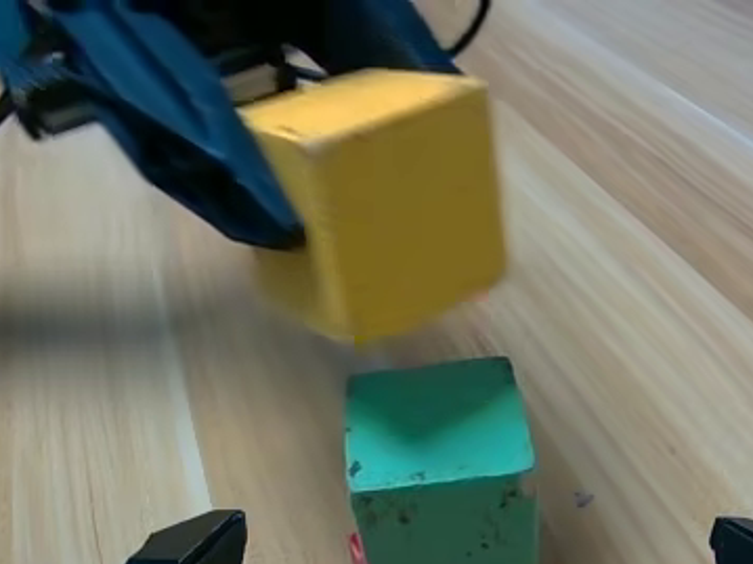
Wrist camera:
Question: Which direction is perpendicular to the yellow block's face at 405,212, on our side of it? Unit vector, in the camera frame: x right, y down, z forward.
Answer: (0.46, 0.22, -0.86)

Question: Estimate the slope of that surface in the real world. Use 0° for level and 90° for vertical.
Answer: 78 degrees.

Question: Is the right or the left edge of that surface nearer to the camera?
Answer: The left edge.

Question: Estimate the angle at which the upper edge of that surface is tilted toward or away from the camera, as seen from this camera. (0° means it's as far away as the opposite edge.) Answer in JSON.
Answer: {"direction": "toward", "degrees": 10}

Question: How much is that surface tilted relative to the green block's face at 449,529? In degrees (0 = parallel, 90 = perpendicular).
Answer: 30 degrees.

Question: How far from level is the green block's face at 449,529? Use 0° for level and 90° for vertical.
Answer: 88 degrees.

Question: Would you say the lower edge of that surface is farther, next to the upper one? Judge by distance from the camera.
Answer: Yes.

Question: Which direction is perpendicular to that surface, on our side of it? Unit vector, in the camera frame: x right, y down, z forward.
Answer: (0.04, 0.50, -0.86)

